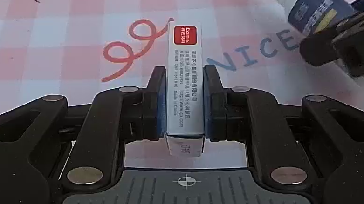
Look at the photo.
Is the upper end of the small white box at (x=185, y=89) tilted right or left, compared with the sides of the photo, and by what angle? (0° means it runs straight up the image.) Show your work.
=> Ends: upper (x=185, y=21); lower (x=185, y=156)
Result: 0 degrees
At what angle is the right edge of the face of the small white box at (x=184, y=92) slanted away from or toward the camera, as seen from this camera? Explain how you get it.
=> Normal (right, down, forward): [-0.02, -0.57, -0.82]
Result: Toward by 1 degree
